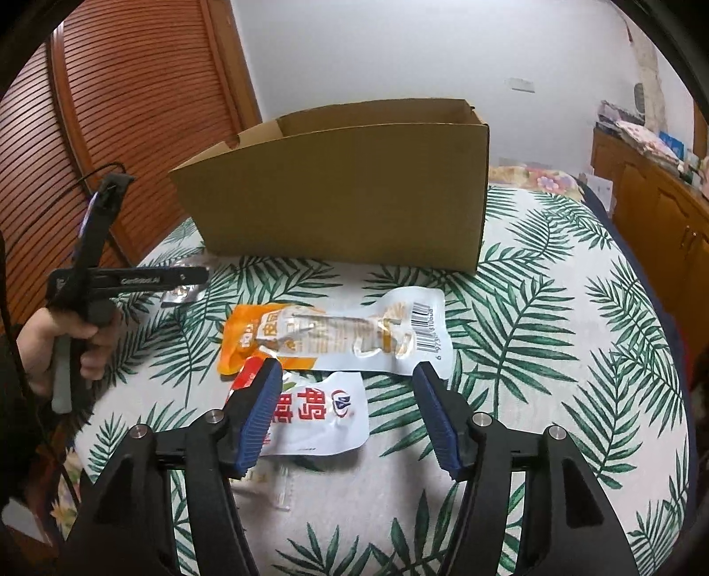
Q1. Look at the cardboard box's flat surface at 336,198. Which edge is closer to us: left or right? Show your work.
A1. Normal (right, down, forward): (-0.29, 0.72, -0.63)
Result: right

